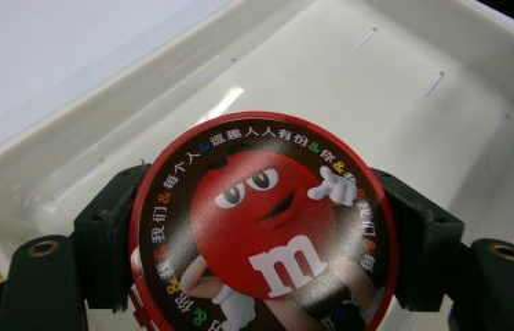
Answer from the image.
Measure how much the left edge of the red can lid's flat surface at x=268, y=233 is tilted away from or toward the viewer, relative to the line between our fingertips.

4 degrees toward the viewer.

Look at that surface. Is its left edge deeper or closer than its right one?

Closer.

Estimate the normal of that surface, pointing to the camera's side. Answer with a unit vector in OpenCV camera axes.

x=0.17, y=-0.30, z=-0.94

